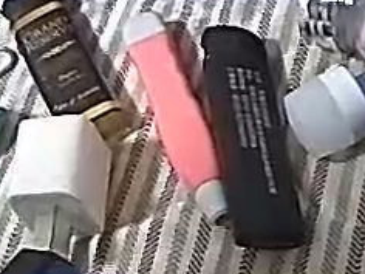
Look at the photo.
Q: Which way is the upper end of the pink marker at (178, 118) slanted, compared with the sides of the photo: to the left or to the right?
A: Left.
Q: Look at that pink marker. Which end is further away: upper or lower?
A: Upper.
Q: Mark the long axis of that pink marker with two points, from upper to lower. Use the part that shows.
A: (141, 13) and (219, 221)
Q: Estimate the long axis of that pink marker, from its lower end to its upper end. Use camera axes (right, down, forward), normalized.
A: (-0.28, -0.74, 0.61)
